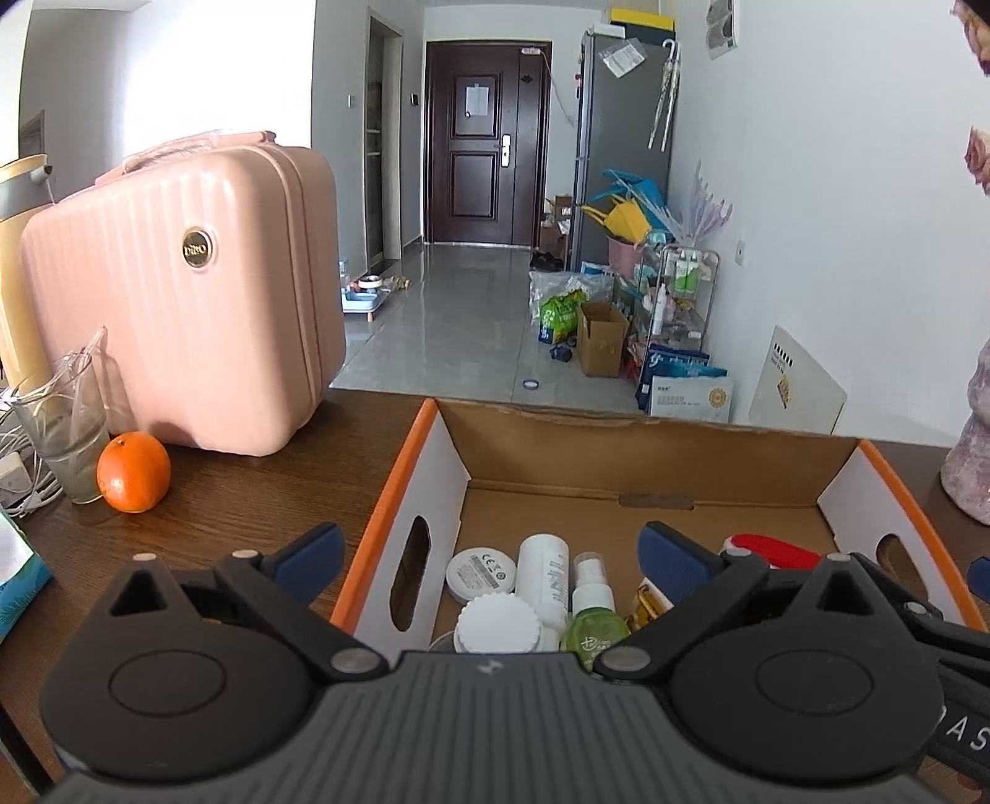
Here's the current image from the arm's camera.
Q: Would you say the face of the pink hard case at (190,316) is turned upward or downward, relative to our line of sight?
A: Downward.
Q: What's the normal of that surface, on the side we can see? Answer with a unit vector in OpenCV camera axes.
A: (-0.04, 0.53, -0.85)
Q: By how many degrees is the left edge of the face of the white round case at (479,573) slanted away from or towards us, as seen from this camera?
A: 1° away from us.
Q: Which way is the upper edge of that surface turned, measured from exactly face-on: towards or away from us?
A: Away from us.
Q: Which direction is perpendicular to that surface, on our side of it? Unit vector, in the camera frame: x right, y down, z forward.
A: (0.00, -0.85, -0.53)
